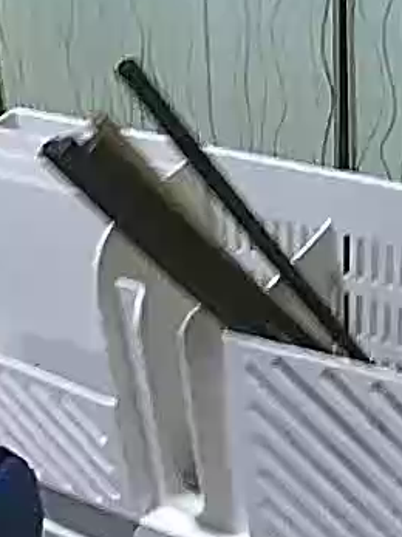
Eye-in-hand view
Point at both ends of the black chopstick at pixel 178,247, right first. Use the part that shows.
304,357 and 55,134

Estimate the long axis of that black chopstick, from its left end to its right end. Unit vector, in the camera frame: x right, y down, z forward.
[0.65, 0.57, 0.50]

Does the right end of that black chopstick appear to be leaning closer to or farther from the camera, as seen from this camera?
Farther.

